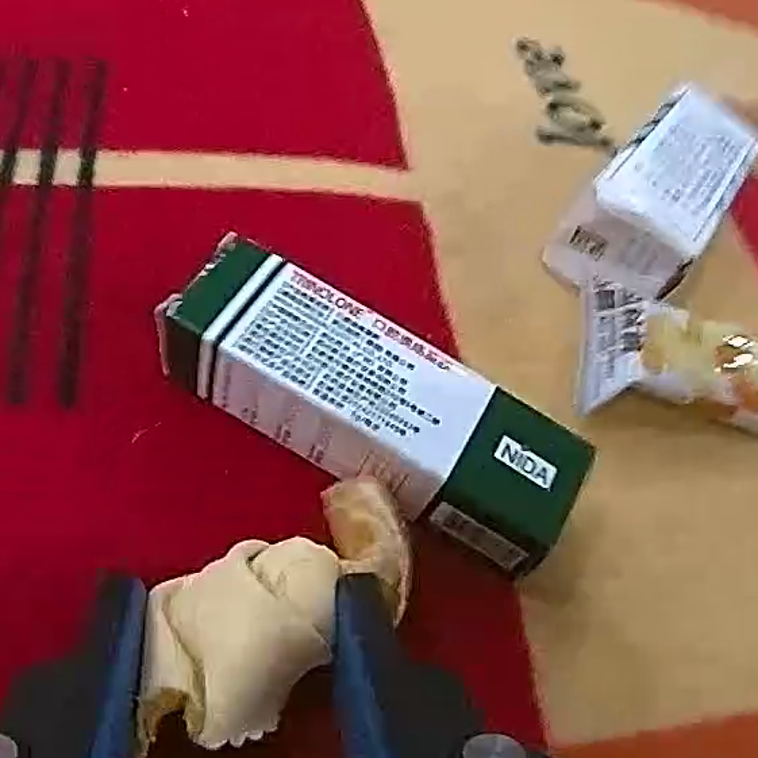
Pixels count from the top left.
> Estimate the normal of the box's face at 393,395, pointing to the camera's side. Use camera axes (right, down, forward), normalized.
(0.25, -0.52, -0.81)
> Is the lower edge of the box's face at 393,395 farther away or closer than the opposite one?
closer
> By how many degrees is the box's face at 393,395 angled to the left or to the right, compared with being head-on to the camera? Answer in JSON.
{"direction": "right", "degrees": 18}
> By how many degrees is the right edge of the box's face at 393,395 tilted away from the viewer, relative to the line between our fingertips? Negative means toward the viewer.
6
